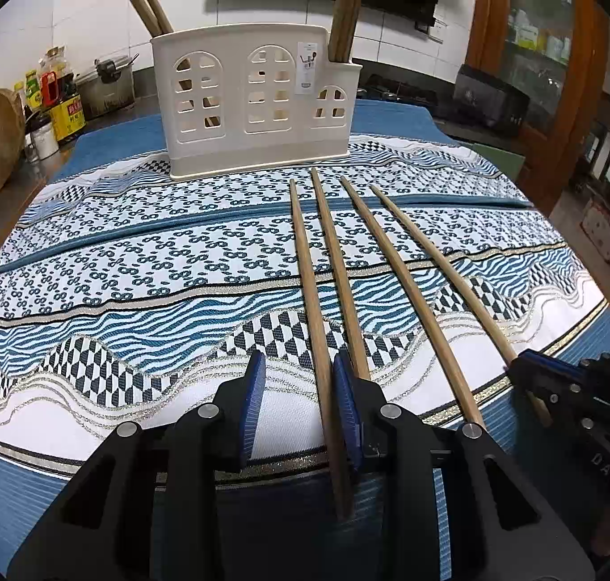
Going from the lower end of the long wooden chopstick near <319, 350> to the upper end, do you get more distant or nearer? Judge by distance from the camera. more distant
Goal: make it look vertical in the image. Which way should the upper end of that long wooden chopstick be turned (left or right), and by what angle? turn it right by 9°
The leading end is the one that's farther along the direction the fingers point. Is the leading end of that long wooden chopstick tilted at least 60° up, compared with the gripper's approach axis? no
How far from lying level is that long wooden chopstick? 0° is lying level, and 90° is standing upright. 0°
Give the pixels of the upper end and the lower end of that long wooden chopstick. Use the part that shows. <290, 179> and <345, 519>
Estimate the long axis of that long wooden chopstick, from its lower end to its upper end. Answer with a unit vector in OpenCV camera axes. [-0.12, -0.79, 0.59]
